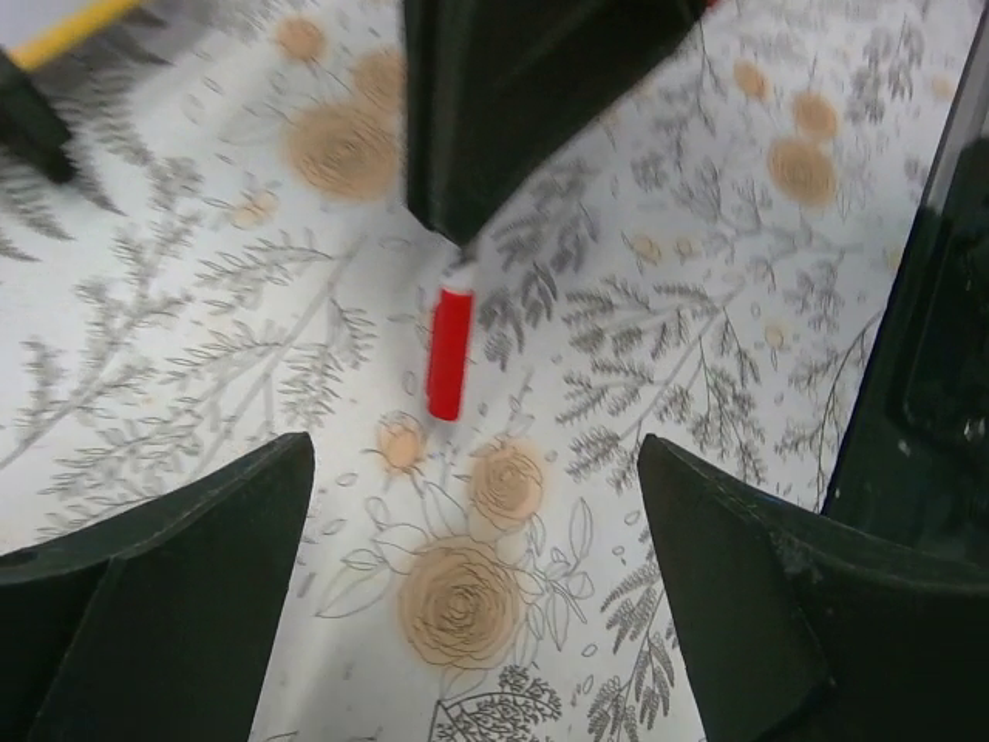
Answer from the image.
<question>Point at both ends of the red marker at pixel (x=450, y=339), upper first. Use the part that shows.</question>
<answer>(x=460, y=258) and (x=440, y=420)</answer>
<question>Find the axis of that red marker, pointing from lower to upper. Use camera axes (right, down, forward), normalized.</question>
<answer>x=0.14, y=-0.92, z=-0.38</answer>
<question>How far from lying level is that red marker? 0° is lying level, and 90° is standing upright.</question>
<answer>42°</answer>
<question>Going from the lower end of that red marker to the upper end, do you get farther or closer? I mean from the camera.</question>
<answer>Closer</answer>
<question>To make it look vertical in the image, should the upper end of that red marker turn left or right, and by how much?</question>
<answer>Turn it 7° left</answer>
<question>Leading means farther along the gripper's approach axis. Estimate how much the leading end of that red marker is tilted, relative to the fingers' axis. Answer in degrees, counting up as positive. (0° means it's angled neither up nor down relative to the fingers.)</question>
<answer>63</answer>
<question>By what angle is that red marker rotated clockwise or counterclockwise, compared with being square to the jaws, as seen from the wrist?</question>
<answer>9° clockwise</answer>
